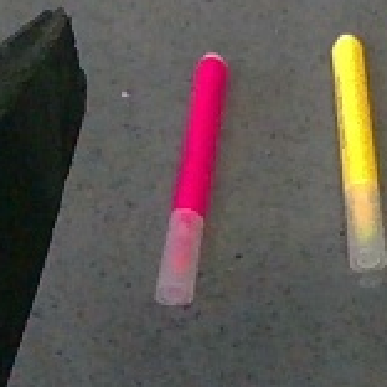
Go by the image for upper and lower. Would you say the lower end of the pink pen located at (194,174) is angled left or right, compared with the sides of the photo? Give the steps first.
Ends: lower (172,305); upper (215,53)
Result: Left
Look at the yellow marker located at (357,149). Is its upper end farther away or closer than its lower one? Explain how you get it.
Ends: upper (346,35); lower (368,270)
Axis, lower to upper (right, down, forward): [0.04, -0.79, 0.62]
Result: Farther away
